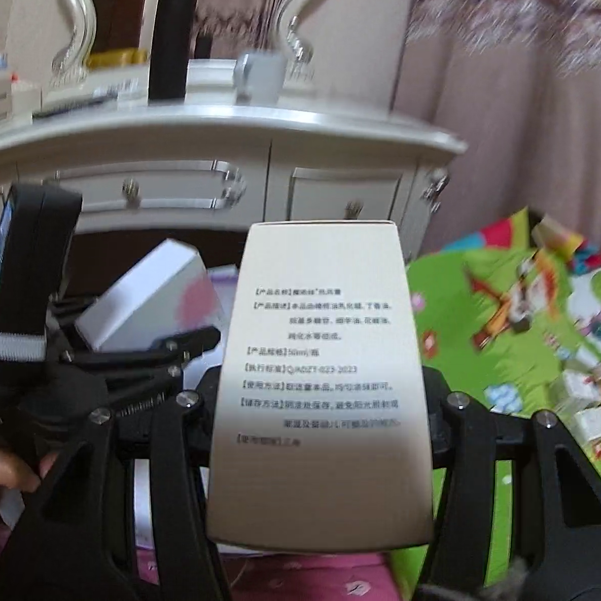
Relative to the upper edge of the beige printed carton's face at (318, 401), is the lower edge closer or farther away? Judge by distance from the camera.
closer
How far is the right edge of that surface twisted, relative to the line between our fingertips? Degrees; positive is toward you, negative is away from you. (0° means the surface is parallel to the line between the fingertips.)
1
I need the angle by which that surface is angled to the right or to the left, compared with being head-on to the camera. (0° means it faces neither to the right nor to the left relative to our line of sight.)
2 degrees left
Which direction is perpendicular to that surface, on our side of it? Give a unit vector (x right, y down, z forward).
[-0.08, -0.48, -0.87]
